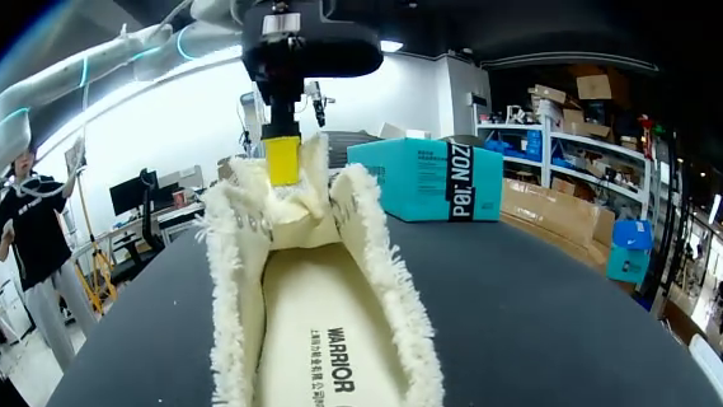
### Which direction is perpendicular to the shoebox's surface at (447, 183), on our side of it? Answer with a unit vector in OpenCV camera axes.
(0.32, 0.16, -0.93)

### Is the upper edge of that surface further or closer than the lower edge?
Closer

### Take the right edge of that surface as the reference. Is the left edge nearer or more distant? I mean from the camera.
Nearer

